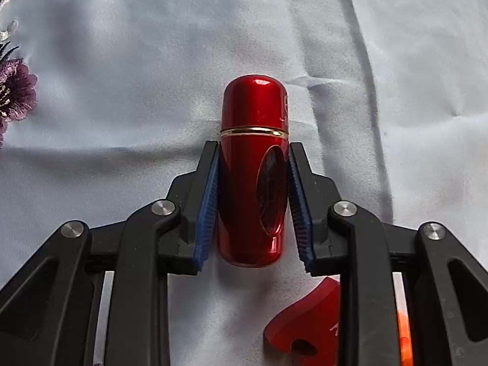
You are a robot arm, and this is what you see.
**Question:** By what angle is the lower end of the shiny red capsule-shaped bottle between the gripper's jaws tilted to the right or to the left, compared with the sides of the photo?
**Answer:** 4° left

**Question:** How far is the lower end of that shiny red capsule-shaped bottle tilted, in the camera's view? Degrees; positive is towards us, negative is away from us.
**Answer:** -1

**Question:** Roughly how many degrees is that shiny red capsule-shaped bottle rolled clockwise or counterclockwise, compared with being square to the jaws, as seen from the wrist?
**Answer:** 4° CW

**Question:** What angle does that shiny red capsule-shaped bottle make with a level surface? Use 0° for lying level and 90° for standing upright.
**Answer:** 5°

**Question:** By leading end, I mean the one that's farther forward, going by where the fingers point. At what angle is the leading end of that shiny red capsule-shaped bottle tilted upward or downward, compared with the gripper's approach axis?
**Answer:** 57° up

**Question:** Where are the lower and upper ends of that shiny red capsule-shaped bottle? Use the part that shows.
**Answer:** 246,267 and 258,75

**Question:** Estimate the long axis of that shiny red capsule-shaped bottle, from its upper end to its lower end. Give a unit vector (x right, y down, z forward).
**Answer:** [-0.07, 1.00, 0.05]

